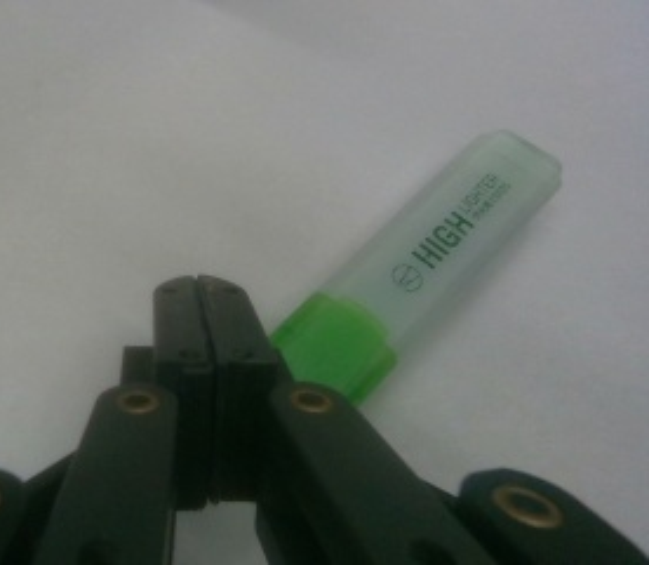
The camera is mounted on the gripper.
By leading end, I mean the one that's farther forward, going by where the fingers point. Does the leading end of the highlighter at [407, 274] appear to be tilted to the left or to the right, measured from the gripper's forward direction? To the right.
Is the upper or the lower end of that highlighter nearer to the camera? The lower end.
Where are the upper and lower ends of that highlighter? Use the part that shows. [533, 145] and [302, 382]
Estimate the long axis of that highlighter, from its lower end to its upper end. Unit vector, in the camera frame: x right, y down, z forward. x=0.59, y=-0.58, z=0.56
